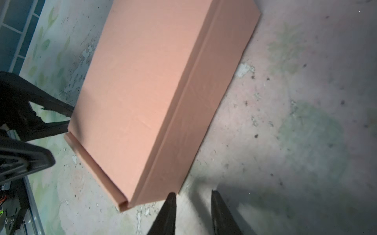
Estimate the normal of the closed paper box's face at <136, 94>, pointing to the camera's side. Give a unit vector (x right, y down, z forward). (-0.47, -0.18, -0.86)
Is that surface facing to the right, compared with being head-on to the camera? No
